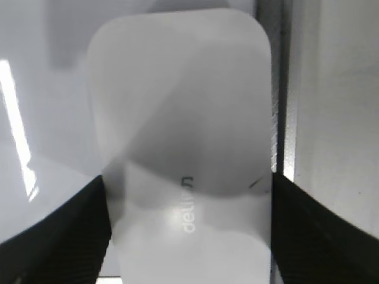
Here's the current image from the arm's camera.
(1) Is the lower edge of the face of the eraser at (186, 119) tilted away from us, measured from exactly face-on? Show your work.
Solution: Normal (right, down, forward): [-0.06, 0.23, -0.97]
Result: yes
